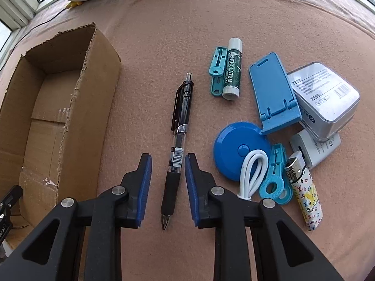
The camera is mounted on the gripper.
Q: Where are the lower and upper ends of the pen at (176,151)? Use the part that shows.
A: (164,229) and (186,72)
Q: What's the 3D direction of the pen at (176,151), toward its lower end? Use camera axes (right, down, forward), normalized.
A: [-0.12, 0.98, -0.16]
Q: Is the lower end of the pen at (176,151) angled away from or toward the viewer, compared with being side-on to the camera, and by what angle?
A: Toward the viewer by 6 degrees
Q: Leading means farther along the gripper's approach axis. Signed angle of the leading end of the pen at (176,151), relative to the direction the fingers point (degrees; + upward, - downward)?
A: 58
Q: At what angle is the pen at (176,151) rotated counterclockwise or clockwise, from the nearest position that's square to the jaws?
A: Clockwise by 10 degrees
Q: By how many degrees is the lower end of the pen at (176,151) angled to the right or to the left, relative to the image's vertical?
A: To the left by 8 degrees
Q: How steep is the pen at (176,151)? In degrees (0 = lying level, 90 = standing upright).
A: 1 degree
